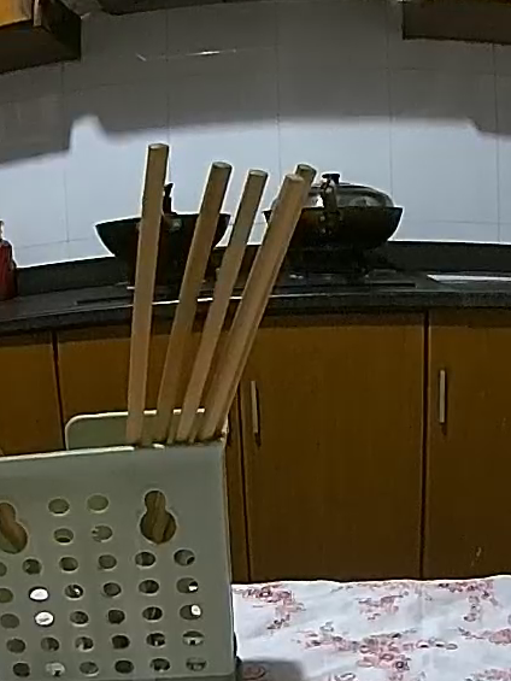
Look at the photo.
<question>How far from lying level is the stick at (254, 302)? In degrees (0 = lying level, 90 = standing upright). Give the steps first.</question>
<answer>Ends: upper (305, 165); lower (206, 441)
Axis, lower to upper (right, down, forward): x=0.30, y=-0.85, z=-0.42
Up: x=-0.04, y=-0.99, z=-0.12
Result: 62 deg</answer>
